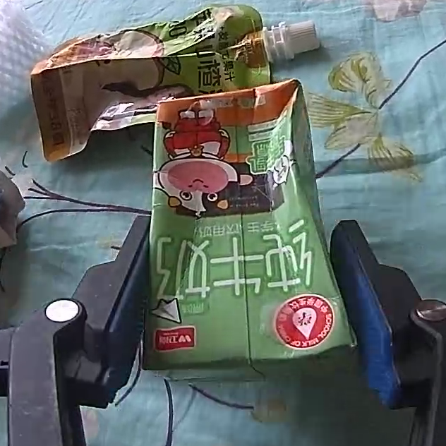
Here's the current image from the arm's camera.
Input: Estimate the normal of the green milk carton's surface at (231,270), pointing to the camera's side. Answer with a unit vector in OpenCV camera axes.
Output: (-0.22, -0.51, -0.83)
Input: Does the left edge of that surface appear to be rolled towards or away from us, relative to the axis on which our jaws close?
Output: away
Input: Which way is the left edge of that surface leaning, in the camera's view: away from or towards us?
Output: away
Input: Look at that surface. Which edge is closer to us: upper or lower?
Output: lower
